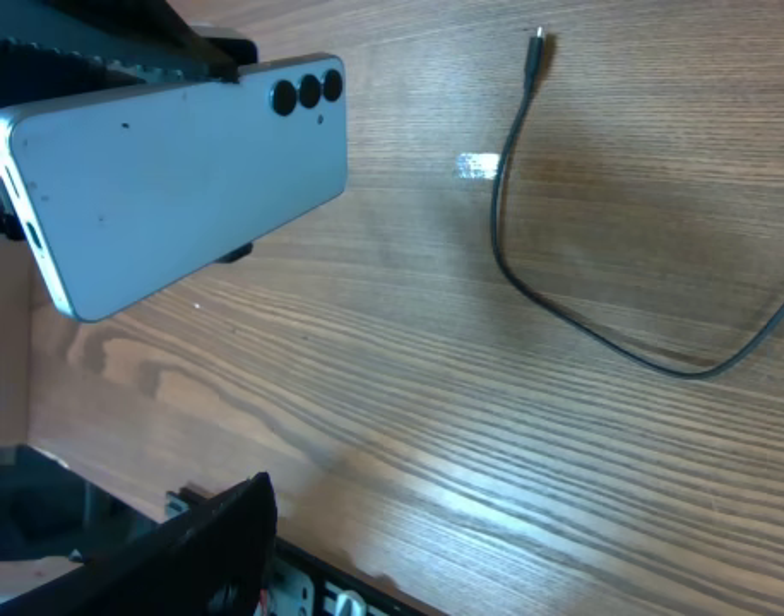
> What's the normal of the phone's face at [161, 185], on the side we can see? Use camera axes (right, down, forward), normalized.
(0.84, 0.31, -0.45)
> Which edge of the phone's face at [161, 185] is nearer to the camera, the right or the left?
left
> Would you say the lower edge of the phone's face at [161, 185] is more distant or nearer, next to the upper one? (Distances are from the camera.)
more distant
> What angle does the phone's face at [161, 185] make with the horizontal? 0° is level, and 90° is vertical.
76°
